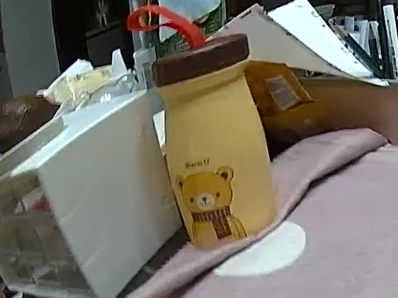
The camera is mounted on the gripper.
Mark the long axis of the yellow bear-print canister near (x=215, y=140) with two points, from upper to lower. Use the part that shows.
(x=200, y=41) and (x=238, y=239)
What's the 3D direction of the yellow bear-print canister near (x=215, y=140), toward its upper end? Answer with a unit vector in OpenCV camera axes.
x=-0.27, y=-0.94, z=-0.22
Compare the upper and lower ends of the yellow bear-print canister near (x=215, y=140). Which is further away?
lower
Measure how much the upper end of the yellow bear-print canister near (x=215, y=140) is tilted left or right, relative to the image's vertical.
left by 11 deg
